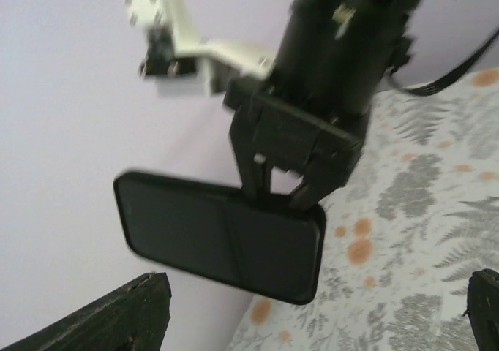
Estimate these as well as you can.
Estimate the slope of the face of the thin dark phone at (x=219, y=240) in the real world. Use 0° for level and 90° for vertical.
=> 66°.
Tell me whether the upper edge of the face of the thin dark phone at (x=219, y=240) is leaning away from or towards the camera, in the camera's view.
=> Towards.
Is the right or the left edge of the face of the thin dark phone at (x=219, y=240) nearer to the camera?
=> Right.
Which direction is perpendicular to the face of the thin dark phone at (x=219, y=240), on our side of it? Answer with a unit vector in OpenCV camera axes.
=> (-0.43, 0.38, -0.82)
